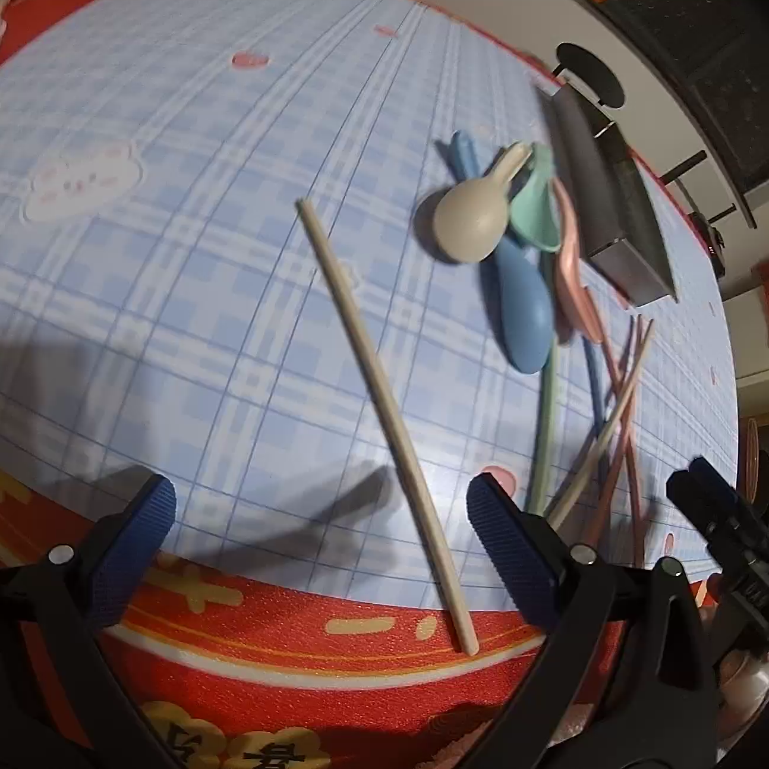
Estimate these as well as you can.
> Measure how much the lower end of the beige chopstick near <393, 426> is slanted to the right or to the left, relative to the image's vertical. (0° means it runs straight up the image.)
20 deg right
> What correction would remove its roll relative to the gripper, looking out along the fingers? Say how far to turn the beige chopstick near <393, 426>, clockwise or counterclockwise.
turn it 22 deg CW
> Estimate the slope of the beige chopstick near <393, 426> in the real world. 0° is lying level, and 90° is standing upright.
0 deg
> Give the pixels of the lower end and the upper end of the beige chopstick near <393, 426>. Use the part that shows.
<470, 656> and <300, 199>
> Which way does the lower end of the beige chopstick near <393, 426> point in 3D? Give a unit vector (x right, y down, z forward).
(0.36, 0.93, -0.03)
